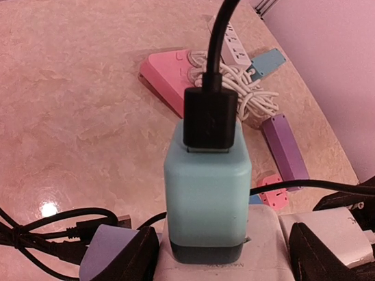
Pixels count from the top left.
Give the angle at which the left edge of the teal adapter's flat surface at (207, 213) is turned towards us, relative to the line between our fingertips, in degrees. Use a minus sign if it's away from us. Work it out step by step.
Normal (right, down, forward): x=-0.09, y=0.38, z=-0.92
Line between the fingertips: x=0.99, y=-0.02, z=-0.14
Result: 2
